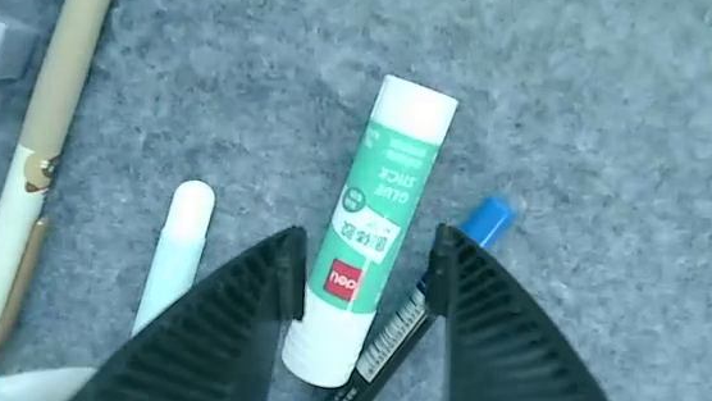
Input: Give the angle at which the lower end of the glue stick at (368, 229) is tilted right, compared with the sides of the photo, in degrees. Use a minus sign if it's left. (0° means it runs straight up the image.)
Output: -21
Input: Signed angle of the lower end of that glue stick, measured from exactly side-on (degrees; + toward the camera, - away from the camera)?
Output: -15
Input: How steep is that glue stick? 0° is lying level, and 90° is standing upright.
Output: 1°
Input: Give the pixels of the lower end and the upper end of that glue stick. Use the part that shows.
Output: (309, 384) and (423, 86)
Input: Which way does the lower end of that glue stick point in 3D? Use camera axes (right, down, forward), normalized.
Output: x=-0.35, y=0.91, z=0.21
